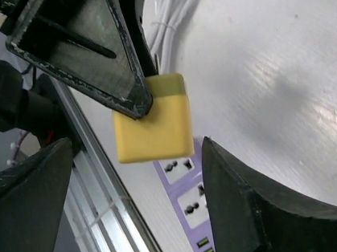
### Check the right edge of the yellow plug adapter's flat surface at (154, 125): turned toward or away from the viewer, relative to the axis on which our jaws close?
Toward

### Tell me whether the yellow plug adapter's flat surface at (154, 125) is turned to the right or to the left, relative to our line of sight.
Left

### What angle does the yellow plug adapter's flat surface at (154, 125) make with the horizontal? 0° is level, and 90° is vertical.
30°

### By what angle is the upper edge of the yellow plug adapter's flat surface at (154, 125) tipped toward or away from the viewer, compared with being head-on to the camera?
1° away

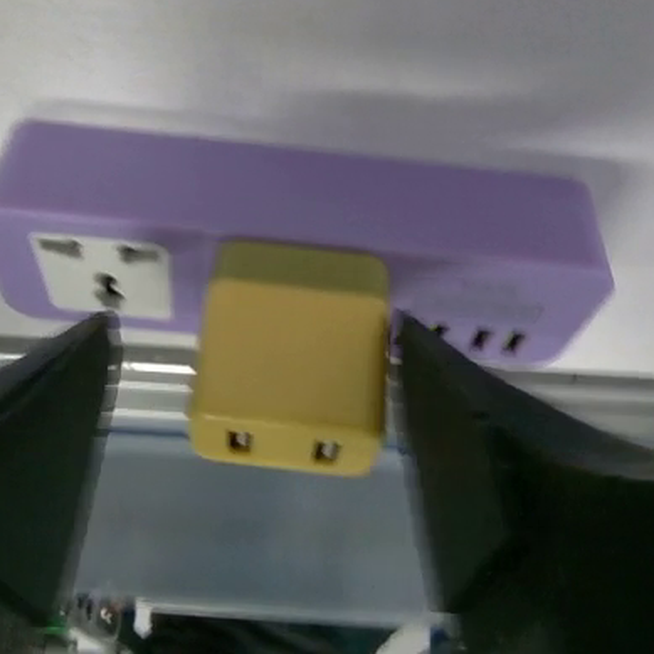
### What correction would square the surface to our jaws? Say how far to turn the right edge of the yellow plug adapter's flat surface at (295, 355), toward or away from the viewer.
Turn it 2° toward the viewer

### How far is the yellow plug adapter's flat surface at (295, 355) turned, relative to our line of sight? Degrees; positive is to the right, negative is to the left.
4

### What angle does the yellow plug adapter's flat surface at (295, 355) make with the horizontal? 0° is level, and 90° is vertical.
83°

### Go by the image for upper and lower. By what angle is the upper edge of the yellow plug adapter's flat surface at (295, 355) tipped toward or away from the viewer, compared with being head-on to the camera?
22° away

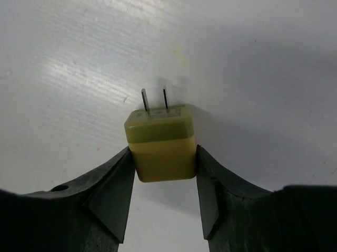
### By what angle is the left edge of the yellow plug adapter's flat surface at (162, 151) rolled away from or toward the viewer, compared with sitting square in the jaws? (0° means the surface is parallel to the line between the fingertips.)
2° away

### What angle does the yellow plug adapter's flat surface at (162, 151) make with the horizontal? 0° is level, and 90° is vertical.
3°

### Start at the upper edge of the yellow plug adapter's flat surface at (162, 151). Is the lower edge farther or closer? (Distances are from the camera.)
Farther

